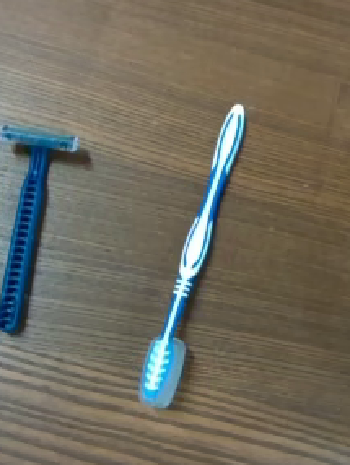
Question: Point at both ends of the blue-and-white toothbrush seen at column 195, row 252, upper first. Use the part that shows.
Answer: column 240, row 105 and column 148, row 405

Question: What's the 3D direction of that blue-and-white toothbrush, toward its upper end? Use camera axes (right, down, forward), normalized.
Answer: (0.29, -0.89, 0.36)

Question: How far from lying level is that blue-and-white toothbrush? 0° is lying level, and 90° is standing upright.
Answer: 6 degrees.

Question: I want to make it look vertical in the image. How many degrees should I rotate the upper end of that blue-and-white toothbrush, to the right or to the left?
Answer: Turn it left by 17 degrees.

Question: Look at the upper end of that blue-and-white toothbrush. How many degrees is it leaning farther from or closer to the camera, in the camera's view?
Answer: Farther by 21 degrees.

